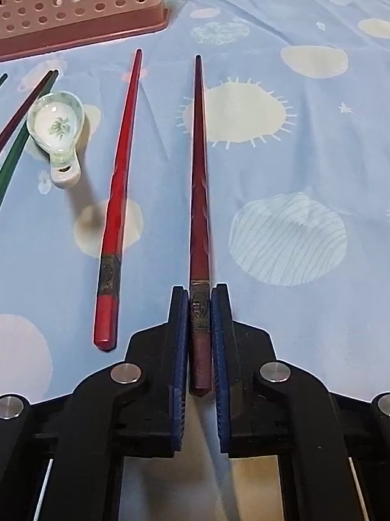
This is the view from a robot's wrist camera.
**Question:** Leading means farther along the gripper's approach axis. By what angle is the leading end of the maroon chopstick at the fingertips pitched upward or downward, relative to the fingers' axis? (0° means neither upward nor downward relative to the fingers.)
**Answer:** 30 deg upward

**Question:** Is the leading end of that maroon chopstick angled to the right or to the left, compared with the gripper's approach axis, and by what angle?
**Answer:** 1 deg to the left

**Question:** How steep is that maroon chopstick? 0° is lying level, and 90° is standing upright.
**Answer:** 4 deg

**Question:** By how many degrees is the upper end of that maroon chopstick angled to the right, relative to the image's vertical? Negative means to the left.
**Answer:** -1

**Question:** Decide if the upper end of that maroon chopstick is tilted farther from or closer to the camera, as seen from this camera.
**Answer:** farther from the camera

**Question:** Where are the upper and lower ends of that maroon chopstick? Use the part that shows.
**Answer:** (198, 55) and (202, 396)

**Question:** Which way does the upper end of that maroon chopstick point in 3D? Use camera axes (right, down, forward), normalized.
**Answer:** (0.00, -0.80, 0.61)

